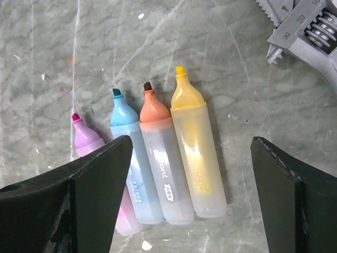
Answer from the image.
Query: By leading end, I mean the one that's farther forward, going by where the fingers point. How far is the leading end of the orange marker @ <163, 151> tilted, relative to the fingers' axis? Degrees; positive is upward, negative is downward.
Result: 51
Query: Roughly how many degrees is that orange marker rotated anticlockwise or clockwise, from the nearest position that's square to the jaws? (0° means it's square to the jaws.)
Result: 14° anticlockwise
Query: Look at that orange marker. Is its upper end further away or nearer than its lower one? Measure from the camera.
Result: nearer
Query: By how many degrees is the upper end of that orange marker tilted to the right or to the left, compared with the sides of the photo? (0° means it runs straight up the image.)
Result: 13° to the left
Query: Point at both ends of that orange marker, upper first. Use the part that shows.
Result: <148, 82> and <181, 226>
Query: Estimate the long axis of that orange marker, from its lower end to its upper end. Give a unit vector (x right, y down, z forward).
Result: [-0.21, -0.95, -0.21]
